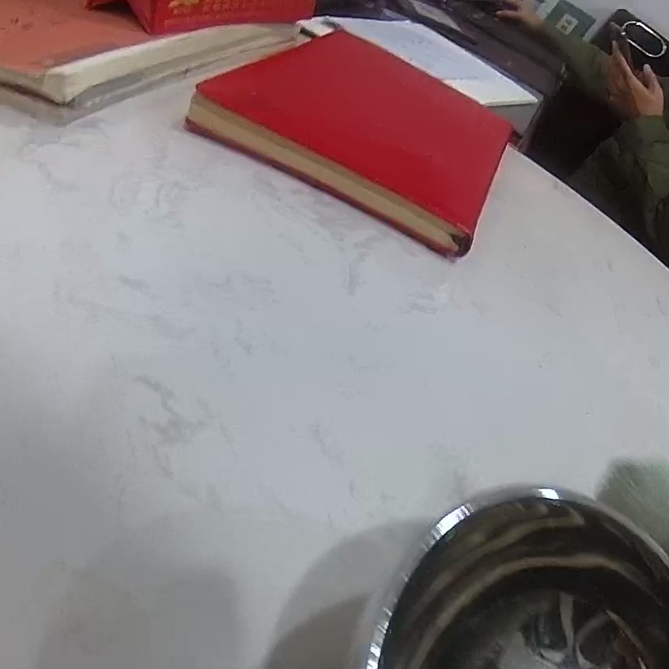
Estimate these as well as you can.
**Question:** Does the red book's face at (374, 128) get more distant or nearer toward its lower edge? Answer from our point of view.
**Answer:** Nearer.

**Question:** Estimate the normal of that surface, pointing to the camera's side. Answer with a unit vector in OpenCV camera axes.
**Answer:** x=0.40, y=-0.63, z=-0.66

